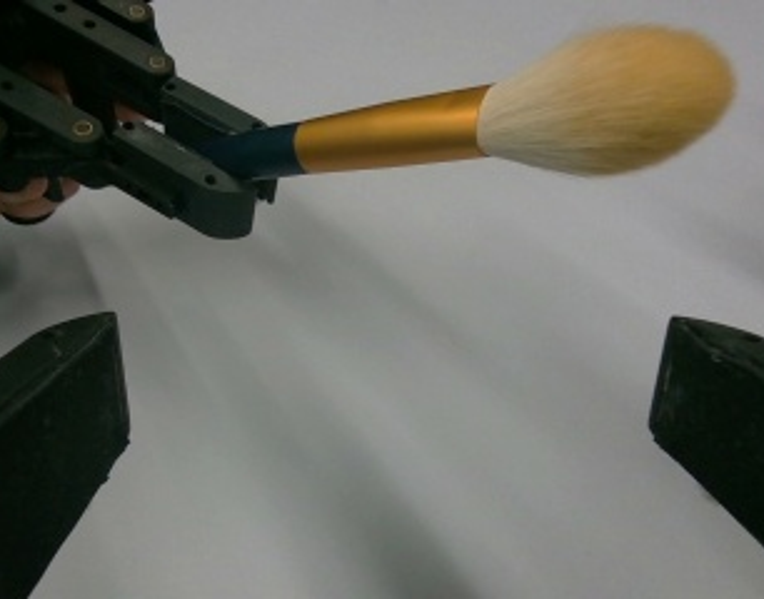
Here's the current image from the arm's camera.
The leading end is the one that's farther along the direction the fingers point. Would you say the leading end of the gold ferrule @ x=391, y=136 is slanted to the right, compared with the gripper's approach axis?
no
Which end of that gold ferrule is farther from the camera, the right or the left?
left
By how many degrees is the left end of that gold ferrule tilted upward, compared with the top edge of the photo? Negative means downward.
-7
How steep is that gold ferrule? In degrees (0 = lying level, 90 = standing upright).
15°
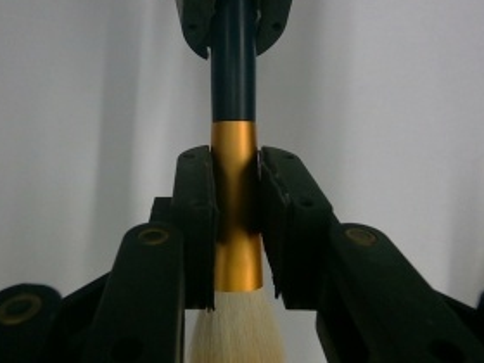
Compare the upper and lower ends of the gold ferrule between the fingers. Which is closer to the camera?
upper
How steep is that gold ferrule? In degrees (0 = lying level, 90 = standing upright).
1°
